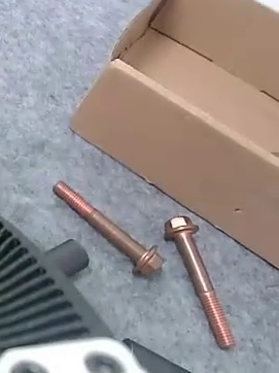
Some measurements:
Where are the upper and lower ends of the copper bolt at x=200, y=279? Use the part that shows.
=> x=174, y=217 and x=228, y=348
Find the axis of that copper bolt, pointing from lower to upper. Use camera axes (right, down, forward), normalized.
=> x=-0.30, y=-0.89, z=0.34
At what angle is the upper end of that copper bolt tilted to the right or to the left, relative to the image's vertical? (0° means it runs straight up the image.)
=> Left by 22 degrees.
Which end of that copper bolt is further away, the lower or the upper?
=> Upper.
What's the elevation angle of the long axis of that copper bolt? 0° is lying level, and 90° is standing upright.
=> 4 degrees.
